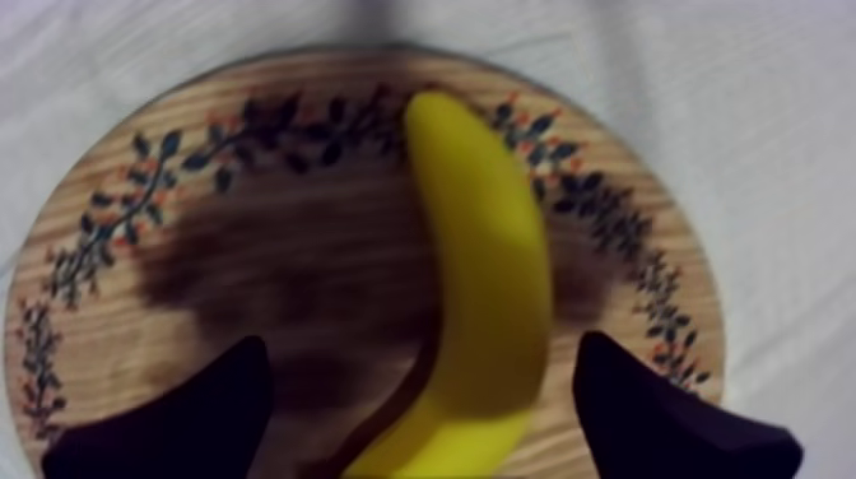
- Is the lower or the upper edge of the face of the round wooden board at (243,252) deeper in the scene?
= Lower.
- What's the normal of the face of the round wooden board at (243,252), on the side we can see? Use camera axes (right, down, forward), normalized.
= x=0.16, y=0.36, z=-0.92
